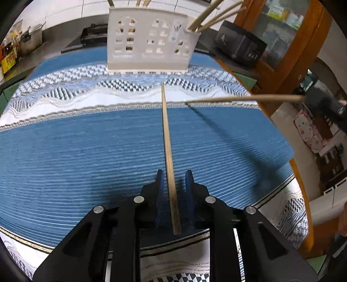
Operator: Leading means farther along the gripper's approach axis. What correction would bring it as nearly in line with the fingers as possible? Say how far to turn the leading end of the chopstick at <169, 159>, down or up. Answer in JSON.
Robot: {"turn": "down", "degrees": 42}
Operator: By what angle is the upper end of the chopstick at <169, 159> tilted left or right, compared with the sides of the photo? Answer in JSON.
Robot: {"direction": "left", "degrees": 6}
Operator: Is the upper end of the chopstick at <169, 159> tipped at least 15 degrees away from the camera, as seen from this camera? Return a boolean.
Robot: True
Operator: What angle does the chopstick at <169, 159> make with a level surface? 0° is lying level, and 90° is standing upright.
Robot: 0 degrees.
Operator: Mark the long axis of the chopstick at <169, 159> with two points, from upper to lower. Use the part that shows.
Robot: <162, 83> and <177, 234>
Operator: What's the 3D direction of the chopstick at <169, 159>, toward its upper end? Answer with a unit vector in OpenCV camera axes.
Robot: (-0.10, -0.84, 0.53)
